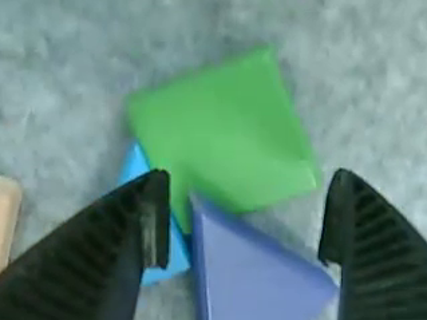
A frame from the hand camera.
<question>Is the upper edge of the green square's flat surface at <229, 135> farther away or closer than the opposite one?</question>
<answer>closer</answer>
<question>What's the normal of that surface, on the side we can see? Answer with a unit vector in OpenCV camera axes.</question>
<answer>x=-0.02, y=0.39, z=-0.92</answer>
